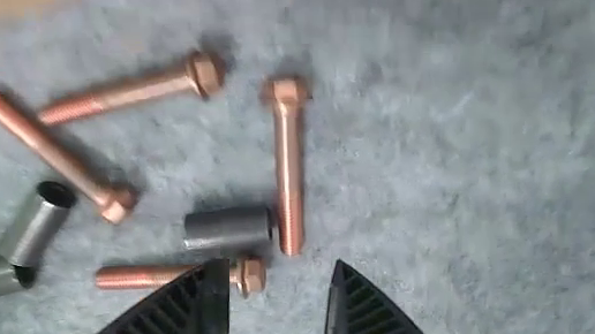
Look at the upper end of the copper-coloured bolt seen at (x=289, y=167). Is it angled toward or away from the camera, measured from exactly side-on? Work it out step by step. Ends: upper (x=287, y=78); lower (x=292, y=255)
Axis, lower to upper (right, down, forward): (-0.02, -0.94, -0.33)
Result: toward the camera
